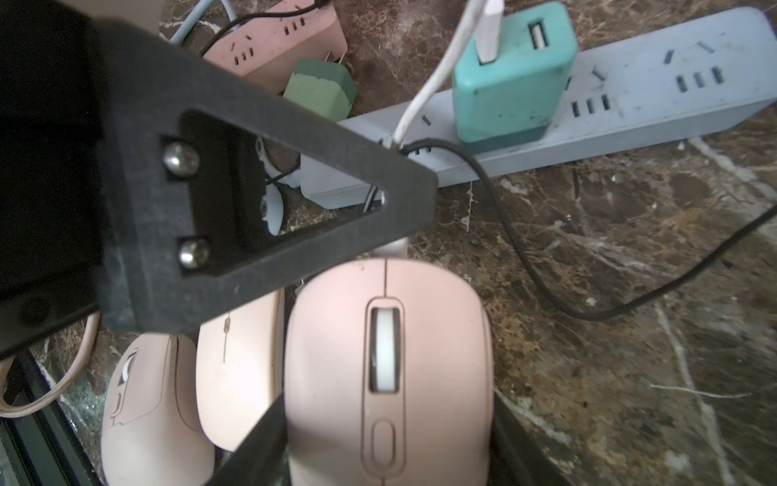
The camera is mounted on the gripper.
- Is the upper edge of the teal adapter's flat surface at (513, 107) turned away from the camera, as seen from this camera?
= no
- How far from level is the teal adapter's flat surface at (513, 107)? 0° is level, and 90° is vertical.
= 87°
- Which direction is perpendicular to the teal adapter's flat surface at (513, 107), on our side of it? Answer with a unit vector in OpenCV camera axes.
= [0.06, 0.96, -0.27]
